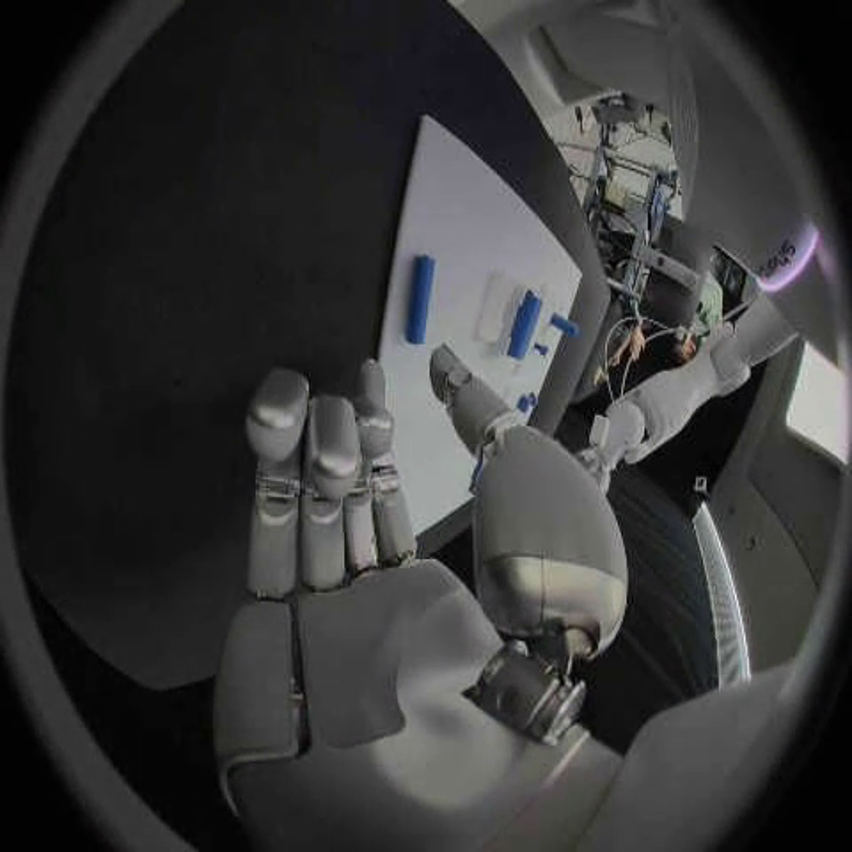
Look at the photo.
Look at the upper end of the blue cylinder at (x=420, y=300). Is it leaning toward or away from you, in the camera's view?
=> Toward
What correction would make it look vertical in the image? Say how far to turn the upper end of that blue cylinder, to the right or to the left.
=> Turn it left by 8°
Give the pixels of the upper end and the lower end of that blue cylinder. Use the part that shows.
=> (x=426, y=255) and (x=413, y=344)
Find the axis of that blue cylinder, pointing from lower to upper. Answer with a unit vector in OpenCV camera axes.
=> x=0.18, y=-0.81, z=-0.56
